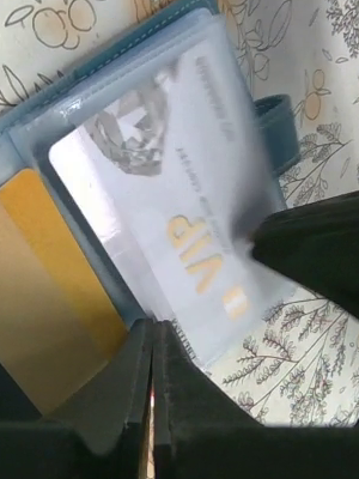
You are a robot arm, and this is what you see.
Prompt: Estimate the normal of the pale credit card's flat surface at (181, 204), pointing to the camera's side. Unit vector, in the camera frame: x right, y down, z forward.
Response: (0.61, 0.23, -0.76)

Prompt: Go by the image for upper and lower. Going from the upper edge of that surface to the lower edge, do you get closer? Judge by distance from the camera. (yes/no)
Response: no

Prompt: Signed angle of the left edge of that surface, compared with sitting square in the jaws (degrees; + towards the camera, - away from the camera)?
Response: 35

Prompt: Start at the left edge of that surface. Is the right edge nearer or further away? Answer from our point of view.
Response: further away

